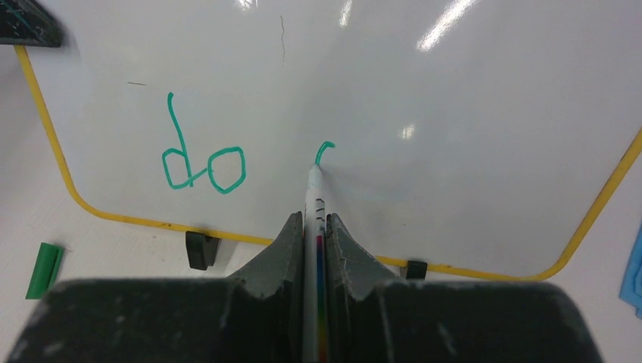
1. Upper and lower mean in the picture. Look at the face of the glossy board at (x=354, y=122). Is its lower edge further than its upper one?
Yes
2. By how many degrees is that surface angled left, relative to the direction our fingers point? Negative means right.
8
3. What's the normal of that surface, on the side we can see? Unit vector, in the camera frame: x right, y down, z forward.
[-0.14, 0.49, -0.86]
